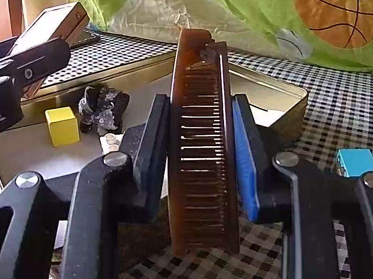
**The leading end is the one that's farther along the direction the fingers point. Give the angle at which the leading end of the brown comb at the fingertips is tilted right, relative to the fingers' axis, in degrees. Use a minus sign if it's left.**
-1

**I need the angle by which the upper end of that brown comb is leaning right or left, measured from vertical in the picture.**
left by 1 degree

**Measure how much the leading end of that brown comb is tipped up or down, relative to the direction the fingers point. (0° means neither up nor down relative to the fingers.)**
up by 36 degrees

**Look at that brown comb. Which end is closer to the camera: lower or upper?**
the lower end

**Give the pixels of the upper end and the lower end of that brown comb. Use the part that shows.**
(199,28) and (203,256)

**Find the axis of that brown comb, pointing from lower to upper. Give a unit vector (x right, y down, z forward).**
x=0.01, y=-0.96, z=0.29

